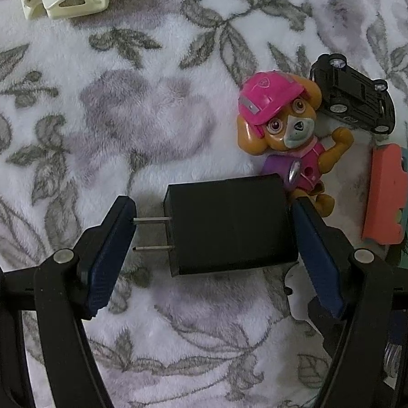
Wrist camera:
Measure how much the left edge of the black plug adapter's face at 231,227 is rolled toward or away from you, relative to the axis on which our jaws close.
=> toward by 7°
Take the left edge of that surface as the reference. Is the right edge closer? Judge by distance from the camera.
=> no
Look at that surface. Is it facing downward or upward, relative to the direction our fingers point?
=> up
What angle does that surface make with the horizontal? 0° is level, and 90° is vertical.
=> 11°
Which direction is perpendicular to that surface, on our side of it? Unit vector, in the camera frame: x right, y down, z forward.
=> (0.11, 0.02, -0.99)
